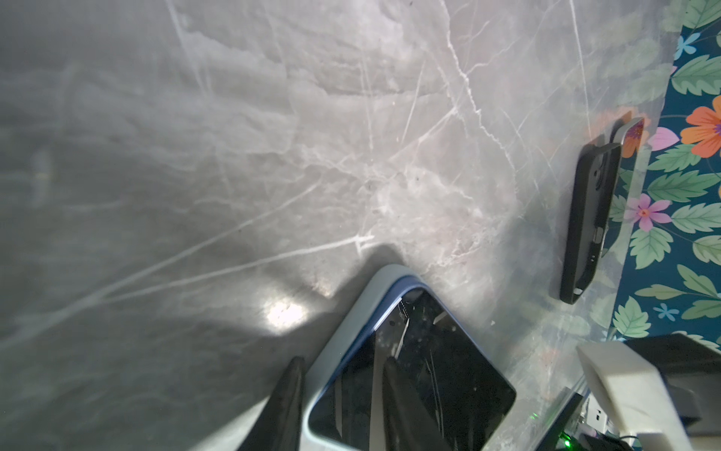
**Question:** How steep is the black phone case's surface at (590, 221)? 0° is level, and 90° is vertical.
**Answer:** 1 degree

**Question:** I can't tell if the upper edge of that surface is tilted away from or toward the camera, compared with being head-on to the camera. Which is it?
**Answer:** Toward

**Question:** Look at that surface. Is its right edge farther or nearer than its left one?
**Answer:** Farther

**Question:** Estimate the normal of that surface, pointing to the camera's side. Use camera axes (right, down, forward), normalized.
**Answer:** (0.58, 0.21, -0.79)

